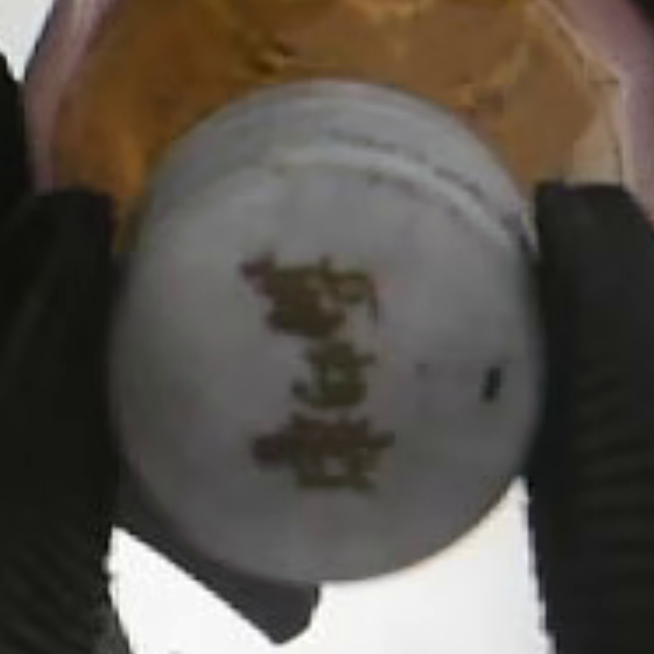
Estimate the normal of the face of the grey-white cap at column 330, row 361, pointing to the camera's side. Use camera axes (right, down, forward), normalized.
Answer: (-0.04, 0.35, -0.94)
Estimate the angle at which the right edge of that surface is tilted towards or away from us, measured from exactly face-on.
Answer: towards by 2°
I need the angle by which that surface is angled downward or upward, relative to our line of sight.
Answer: down by 21°
